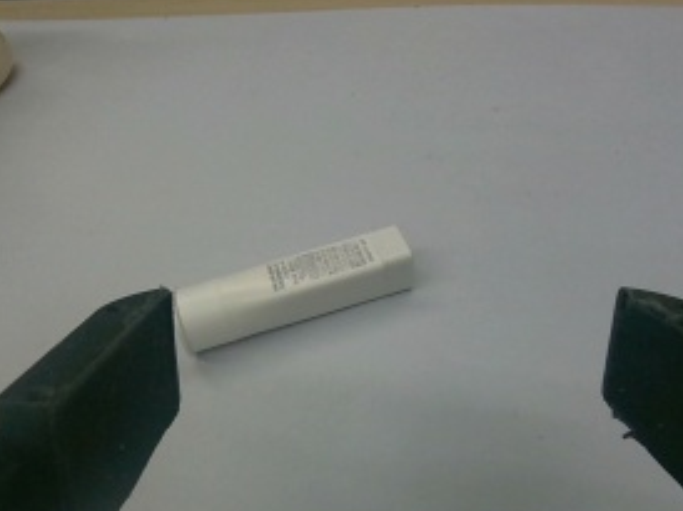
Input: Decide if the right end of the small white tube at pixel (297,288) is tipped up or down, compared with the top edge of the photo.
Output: up
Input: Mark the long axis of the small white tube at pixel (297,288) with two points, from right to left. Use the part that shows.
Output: (412,254) and (179,323)
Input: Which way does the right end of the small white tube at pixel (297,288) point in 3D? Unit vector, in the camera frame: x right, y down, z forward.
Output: x=0.95, y=-0.28, z=0.15
